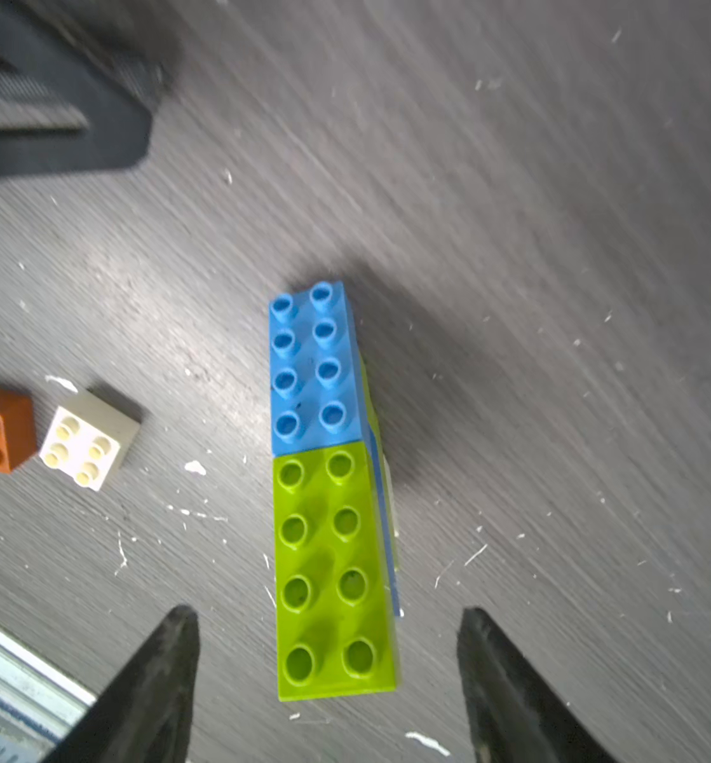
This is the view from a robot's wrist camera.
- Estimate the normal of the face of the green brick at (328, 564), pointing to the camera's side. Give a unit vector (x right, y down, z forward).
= x=-0.18, y=-0.47, z=-0.86
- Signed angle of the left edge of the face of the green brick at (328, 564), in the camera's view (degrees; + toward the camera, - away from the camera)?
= -14
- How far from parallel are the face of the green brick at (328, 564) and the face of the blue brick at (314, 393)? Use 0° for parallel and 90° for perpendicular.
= 1 degree
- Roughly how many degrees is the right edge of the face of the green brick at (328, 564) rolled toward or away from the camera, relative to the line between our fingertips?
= toward by 11 degrees
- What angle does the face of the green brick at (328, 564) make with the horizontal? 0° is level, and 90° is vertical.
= 50 degrees
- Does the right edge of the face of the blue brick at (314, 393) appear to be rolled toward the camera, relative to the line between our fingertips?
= yes
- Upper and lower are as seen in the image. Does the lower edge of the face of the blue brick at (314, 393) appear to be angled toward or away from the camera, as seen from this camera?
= toward
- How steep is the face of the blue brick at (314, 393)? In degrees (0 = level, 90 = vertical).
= 51 degrees
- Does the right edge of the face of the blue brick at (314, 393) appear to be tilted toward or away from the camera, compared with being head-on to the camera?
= toward
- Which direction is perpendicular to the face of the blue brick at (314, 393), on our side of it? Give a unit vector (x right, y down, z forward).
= x=-0.19, y=-0.49, z=-0.85
